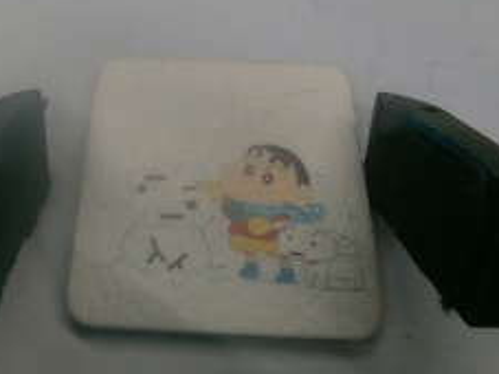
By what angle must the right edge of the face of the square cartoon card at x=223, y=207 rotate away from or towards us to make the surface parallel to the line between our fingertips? 0°
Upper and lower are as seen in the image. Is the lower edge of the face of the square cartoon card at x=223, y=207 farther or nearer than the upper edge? Nearer
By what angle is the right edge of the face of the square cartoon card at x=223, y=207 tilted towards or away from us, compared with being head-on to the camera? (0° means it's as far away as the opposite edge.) Away from us by 7°
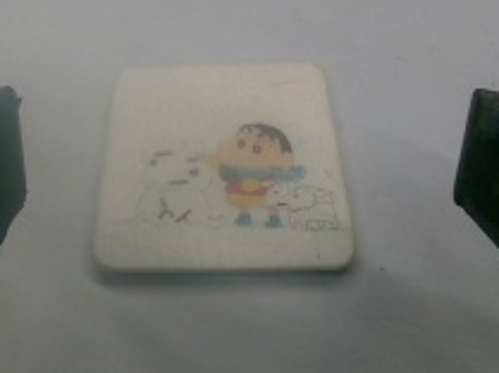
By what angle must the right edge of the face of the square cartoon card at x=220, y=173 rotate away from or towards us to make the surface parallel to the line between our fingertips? Turn it away from us by 2°
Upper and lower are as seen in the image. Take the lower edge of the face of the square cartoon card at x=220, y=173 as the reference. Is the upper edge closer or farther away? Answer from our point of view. Farther away
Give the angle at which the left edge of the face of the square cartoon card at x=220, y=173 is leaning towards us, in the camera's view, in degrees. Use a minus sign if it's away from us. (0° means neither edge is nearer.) 1
